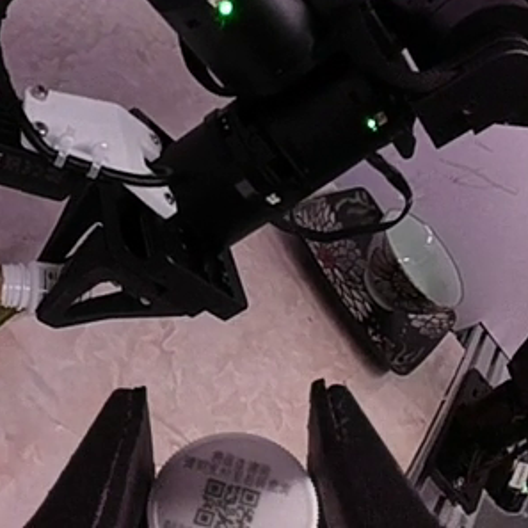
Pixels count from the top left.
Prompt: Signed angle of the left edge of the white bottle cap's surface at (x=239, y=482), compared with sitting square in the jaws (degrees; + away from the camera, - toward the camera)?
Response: -2

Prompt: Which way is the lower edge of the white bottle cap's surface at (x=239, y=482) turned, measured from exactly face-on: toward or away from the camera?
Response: Toward.

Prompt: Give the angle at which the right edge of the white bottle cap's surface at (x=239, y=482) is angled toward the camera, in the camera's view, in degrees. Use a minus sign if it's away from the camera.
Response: -3

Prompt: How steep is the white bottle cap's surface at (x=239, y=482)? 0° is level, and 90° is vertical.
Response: 39 degrees.

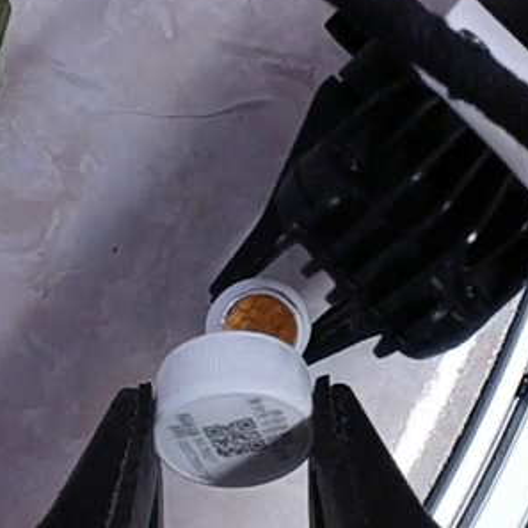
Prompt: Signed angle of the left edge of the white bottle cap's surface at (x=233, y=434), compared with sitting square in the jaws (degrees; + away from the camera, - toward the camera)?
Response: 1

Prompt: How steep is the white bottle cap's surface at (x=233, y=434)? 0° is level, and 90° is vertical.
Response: 48 degrees.

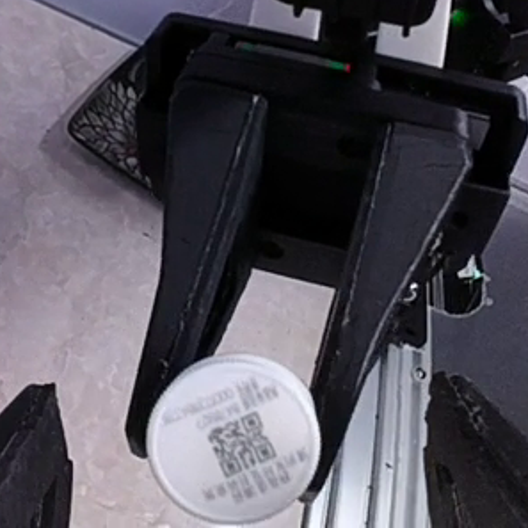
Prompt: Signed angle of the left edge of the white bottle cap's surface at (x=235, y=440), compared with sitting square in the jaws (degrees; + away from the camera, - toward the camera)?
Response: -3

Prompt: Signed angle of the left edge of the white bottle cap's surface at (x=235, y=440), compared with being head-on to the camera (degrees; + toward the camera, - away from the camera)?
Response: 2

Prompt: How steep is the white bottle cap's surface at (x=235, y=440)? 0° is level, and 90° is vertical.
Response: 32 degrees.

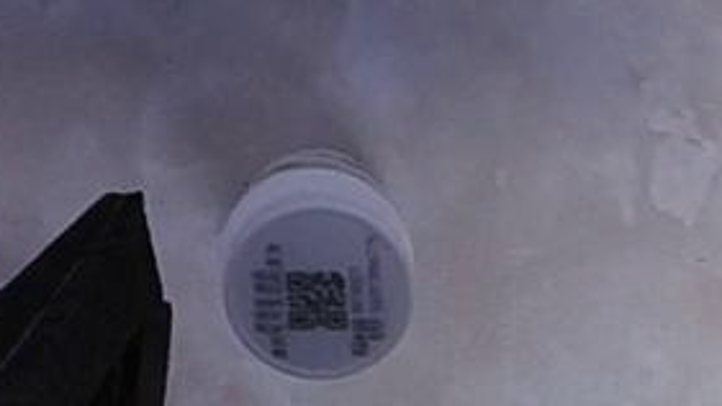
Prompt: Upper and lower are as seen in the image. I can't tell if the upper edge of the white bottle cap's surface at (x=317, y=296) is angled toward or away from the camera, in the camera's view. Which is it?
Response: Toward.

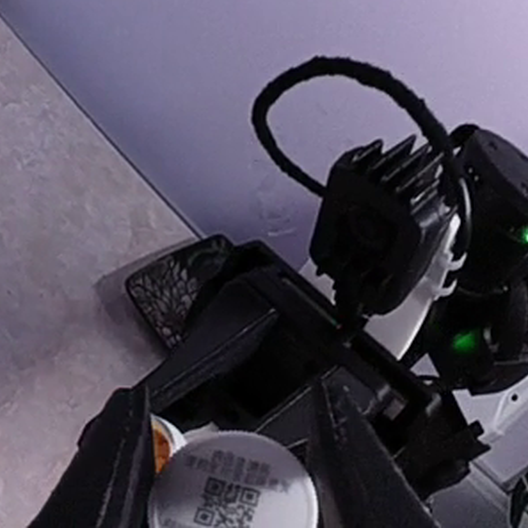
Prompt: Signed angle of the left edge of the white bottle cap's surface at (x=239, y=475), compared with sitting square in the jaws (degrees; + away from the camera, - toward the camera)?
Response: -3

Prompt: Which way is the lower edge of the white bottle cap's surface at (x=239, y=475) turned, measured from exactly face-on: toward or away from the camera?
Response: Toward.

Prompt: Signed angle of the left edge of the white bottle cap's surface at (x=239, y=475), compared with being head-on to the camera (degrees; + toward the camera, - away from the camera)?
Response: 3

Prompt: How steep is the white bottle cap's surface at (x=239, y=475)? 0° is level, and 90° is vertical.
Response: 38 degrees.

